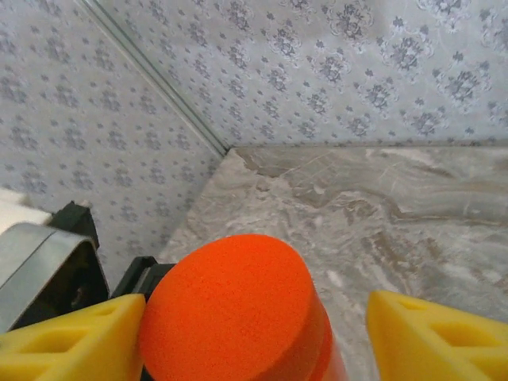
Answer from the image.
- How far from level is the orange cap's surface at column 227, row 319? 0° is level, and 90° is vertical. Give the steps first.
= Normal (right, down, forward): (-0.28, -0.75, -0.60)
Up: (-0.53, -0.60, -0.60)
Result: 17 deg
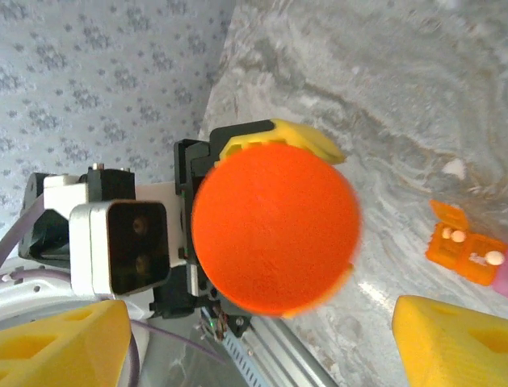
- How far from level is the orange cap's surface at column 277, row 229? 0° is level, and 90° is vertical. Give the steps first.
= Normal (right, down, forward): (-0.29, -0.05, -0.96)
Up: (-0.78, -0.08, -0.63)
Result: 34 deg
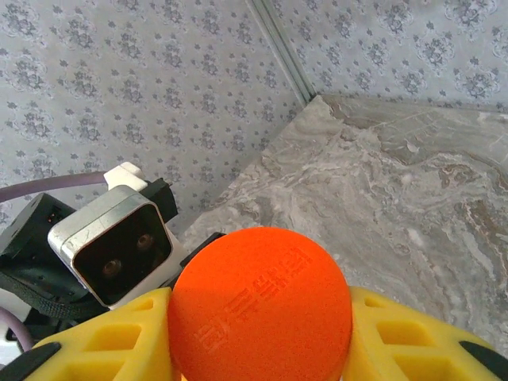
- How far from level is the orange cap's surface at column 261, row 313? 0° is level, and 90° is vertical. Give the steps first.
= Normal (right, down, forward): (-0.06, -0.71, -0.70)
Up: (-0.51, -0.63, -0.59)
Result: 28 deg
